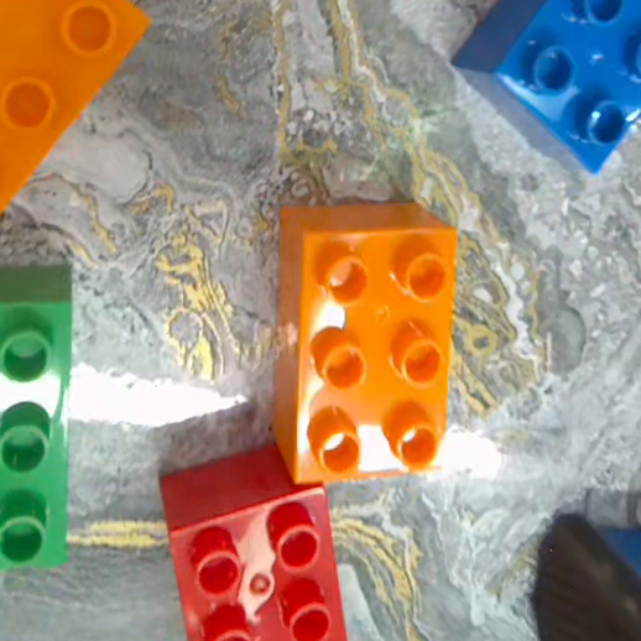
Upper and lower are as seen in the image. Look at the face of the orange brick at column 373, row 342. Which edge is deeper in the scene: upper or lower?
The lower edge
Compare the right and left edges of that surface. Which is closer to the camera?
The left edge
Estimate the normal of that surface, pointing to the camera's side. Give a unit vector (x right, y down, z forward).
[0.25, 0.35, -0.90]
